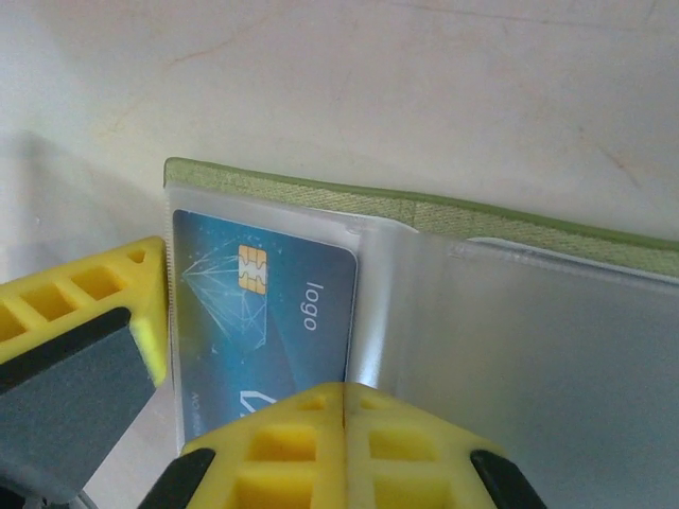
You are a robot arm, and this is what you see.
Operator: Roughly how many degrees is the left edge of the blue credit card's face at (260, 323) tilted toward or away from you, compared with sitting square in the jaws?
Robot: away from me by 27°
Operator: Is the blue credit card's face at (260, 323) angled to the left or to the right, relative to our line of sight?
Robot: to the left
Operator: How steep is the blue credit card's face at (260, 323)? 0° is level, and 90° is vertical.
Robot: 6°
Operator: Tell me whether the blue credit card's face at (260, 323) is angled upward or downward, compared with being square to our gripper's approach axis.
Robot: upward
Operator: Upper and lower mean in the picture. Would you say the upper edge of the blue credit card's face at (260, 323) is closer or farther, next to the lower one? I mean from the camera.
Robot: closer
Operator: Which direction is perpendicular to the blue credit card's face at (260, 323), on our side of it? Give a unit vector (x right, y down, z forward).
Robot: [-0.46, 0.24, -0.86]
